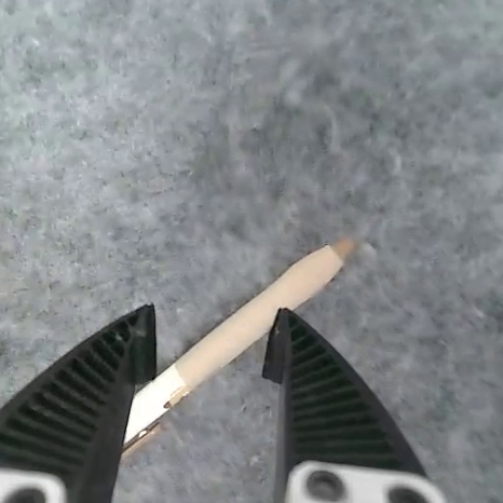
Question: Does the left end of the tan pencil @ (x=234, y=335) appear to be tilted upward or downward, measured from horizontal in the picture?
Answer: downward

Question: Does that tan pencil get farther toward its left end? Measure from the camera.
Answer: yes

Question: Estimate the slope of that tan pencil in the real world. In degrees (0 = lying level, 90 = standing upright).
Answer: 2 deg

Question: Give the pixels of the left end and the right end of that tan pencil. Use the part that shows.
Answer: (x=112, y=434) and (x=351, y=240)

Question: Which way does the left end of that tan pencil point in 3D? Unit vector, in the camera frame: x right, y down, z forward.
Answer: [-0.75, 0.65, 0.16]

